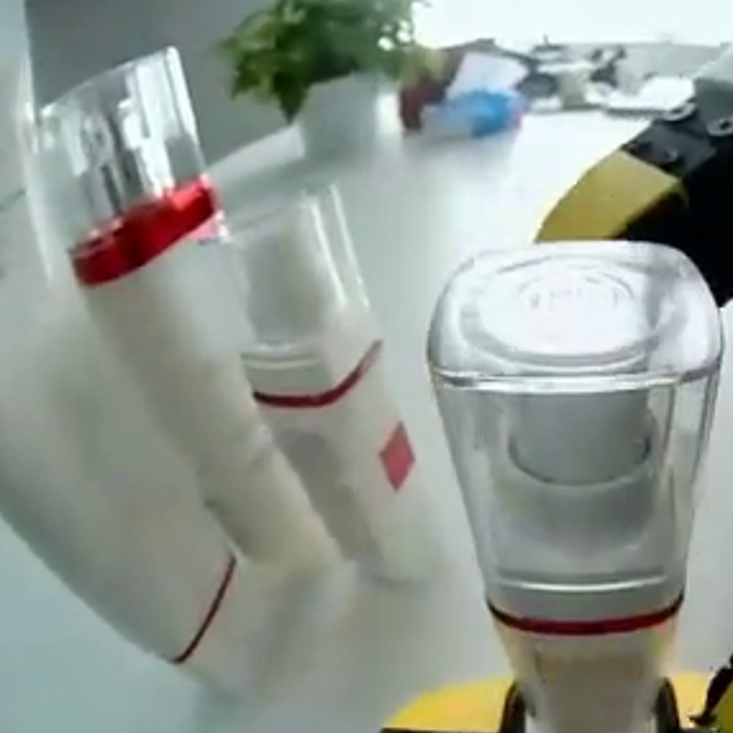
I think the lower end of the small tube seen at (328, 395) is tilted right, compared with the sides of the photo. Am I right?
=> yes
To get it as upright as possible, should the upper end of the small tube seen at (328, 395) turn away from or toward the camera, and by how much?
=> turn it toward the camera by 6°
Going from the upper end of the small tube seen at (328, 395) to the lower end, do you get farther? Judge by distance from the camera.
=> yes
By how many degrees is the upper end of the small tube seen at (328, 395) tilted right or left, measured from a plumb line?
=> right by 2°
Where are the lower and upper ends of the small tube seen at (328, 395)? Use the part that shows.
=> (405, 583) and (271, 203)
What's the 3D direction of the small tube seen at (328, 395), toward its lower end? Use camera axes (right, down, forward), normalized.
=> (0.27, 0.86, 0.43)
